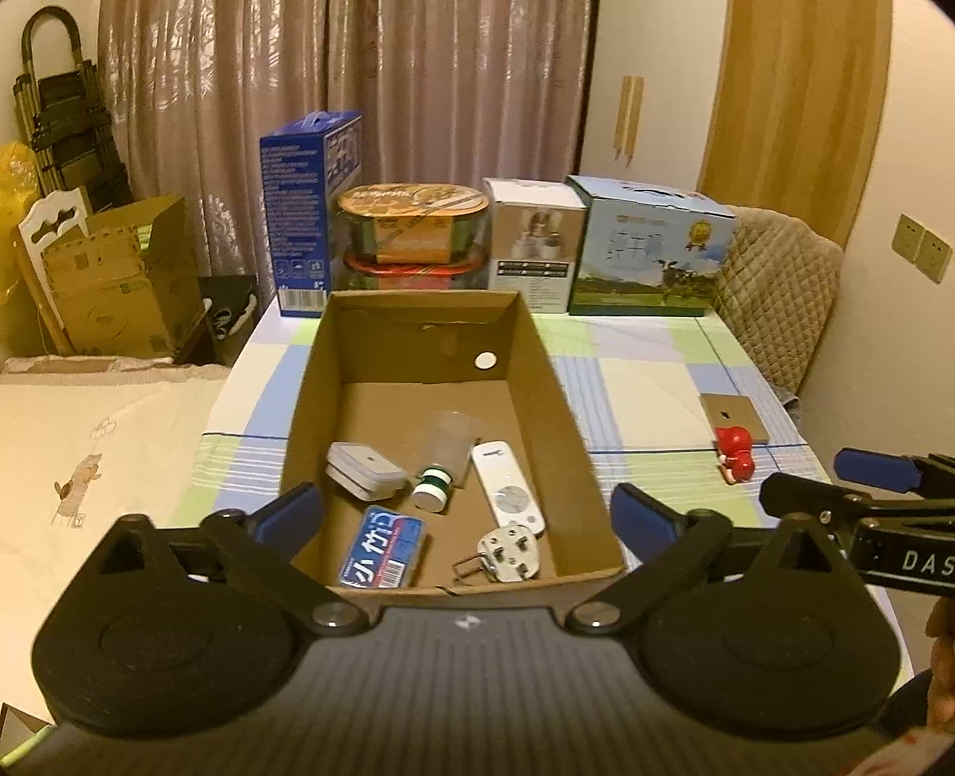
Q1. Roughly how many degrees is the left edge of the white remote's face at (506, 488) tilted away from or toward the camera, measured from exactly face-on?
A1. 5° toward the camera

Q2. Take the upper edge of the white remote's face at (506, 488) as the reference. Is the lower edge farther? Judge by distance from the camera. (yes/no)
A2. no

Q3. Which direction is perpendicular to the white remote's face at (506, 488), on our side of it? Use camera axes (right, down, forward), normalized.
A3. x=0.02, y=-0.75, z=-0.66

